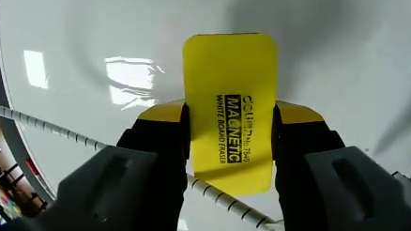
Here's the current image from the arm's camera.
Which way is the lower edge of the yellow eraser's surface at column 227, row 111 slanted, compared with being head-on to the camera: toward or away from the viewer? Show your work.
Normal (right, down, forward): [-0.14, 0.40, -0.91]
Result: away
